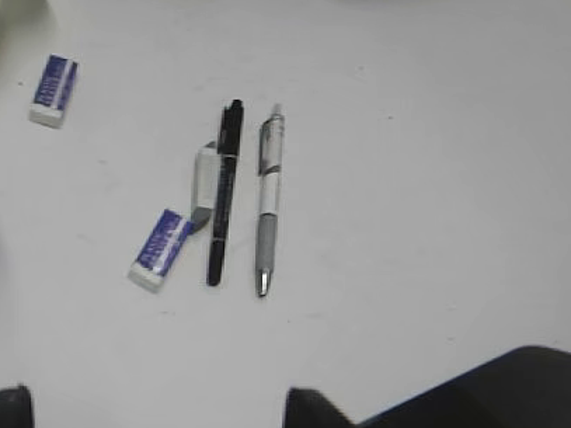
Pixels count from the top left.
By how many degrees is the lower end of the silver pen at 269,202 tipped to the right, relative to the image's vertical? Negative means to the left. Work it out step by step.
Ends: lower 263,297; upper 274,104
Result: -3
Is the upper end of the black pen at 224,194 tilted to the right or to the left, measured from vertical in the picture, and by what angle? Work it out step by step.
Ends: upper 234,99; lower 214,286
Result: To the right by 6°.
